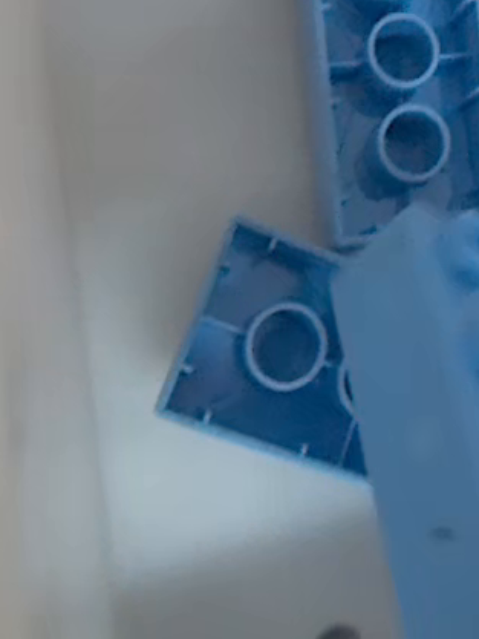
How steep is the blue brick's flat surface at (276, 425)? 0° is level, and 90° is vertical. 2°
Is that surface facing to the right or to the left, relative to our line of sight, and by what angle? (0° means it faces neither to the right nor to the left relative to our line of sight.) to the right by 5°
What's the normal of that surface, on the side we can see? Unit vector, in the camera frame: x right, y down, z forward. [0.06, 0.02, -1.00]
